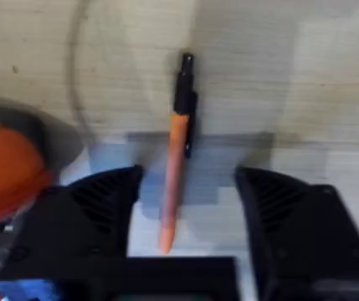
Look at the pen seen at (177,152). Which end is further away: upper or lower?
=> Lower.
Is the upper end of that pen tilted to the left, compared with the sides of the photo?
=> No.
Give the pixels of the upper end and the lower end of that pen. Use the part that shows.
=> (191,53) and (163,253)
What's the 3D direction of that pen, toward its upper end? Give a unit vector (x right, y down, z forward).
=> x=0.13, y=-0.90, z=-0.43
